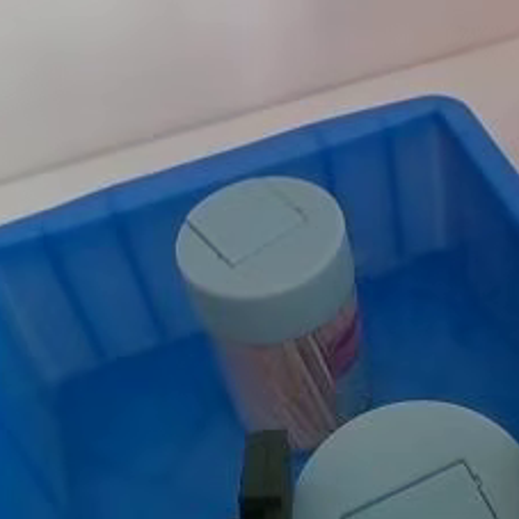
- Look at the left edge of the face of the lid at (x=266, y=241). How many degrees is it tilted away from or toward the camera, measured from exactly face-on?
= 12° away from the camera
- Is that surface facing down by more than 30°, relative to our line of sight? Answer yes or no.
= no
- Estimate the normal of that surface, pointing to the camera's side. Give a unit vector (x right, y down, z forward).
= (-0.17, -0.65, -0.74)
